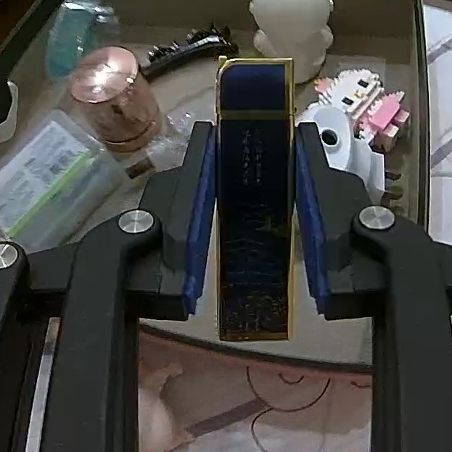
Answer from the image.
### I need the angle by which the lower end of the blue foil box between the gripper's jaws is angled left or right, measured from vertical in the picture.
1 degree left

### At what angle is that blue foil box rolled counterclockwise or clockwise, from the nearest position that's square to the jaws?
1 degree clockwise

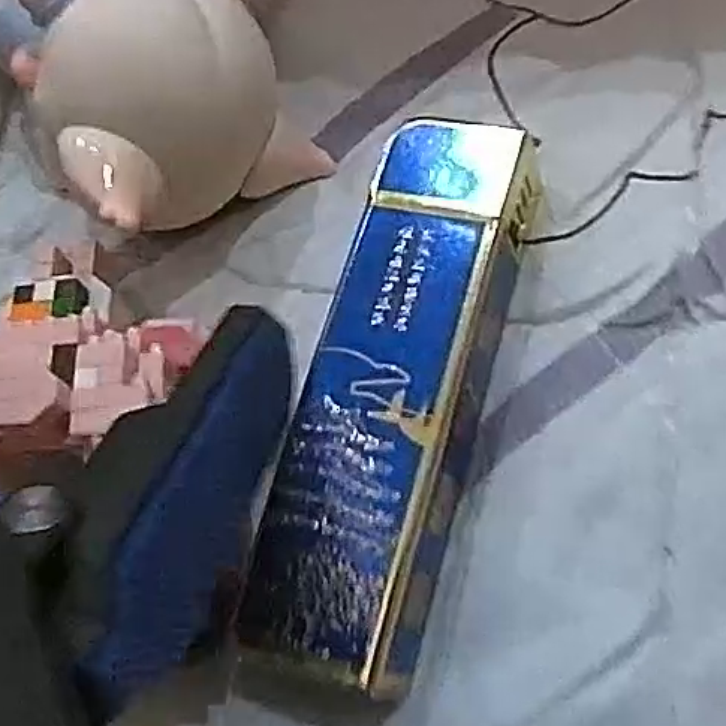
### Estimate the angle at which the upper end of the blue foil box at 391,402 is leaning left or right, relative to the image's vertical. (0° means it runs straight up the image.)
15 degrees right

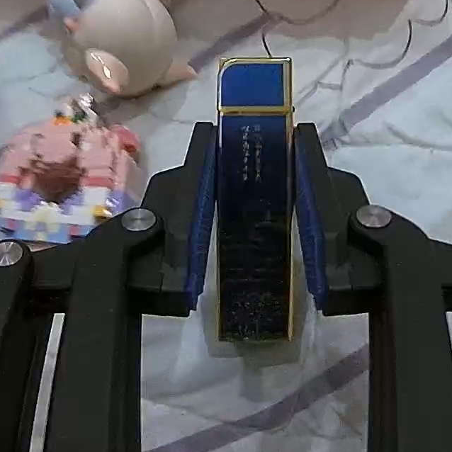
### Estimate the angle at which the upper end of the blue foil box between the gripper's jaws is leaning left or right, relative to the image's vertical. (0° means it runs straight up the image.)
1 degree left

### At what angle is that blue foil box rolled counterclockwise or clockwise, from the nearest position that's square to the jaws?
1 degree counterclockwise

